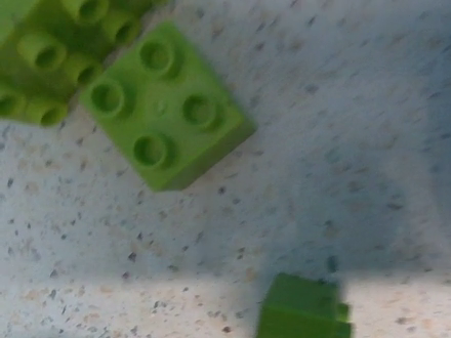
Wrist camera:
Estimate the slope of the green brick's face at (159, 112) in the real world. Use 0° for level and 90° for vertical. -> 1°.
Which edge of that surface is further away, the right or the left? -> Left.
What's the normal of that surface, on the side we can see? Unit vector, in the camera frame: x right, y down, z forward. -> (-0.24, 0.00, -0.97)
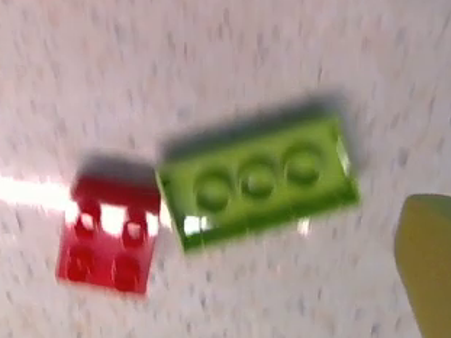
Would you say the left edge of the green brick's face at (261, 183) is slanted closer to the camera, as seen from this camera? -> Yes.
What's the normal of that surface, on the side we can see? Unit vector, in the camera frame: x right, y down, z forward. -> (0.13, 0.31, -0.94)
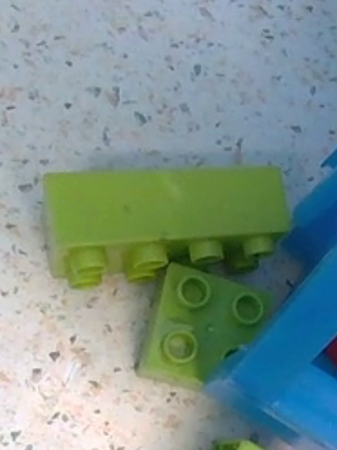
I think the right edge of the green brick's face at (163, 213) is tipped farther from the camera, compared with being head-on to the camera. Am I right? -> Yes.
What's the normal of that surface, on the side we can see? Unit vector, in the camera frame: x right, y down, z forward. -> (0.18, -0.31, -0.93)
